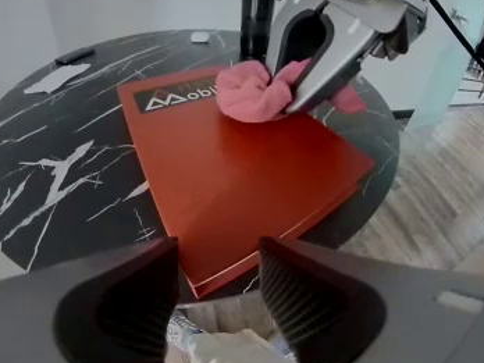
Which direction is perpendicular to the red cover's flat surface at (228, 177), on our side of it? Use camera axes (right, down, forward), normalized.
(0.10, -0.61, -0.78)

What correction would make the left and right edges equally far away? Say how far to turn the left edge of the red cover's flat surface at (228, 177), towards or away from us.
turn it 4° away from us

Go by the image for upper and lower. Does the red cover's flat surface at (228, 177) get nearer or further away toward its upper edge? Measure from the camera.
further away

